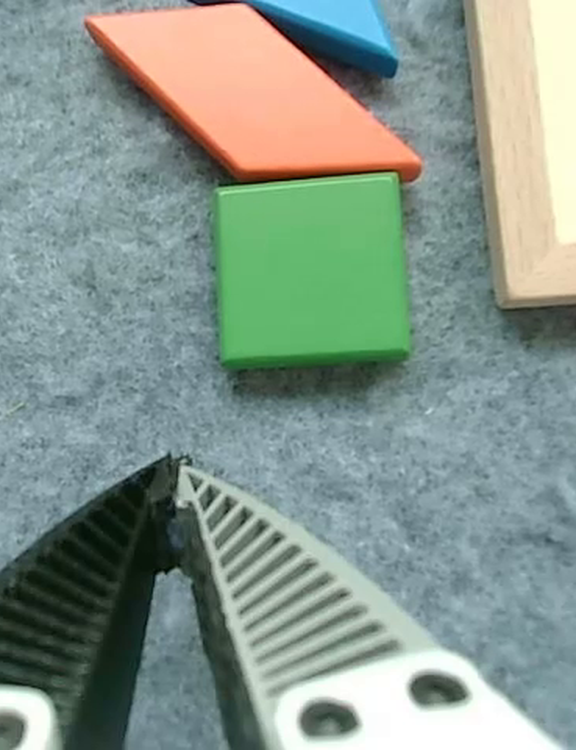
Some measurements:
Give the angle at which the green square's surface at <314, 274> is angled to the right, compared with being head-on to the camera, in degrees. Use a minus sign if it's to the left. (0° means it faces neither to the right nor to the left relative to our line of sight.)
-2

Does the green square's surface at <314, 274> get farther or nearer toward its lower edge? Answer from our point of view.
Nearer.

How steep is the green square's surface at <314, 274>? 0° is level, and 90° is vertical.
1 degree.

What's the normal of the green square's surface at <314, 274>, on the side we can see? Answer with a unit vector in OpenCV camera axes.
x=-0.06, y=-0.11, z=-0.99

